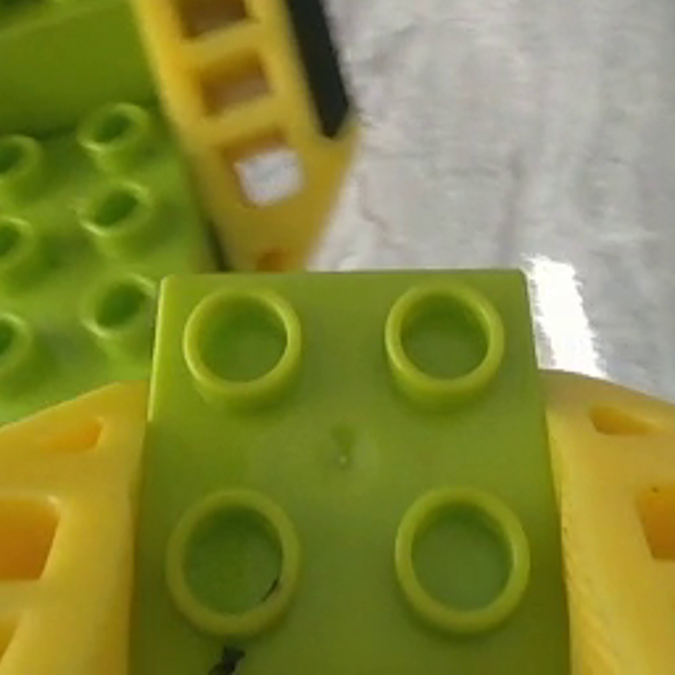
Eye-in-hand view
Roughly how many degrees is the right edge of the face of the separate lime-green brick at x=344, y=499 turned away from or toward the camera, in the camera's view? Toward by 2 deg.
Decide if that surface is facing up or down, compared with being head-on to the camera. Up.
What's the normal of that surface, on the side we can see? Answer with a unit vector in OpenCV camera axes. [-0.05, -0.37, -0.93]
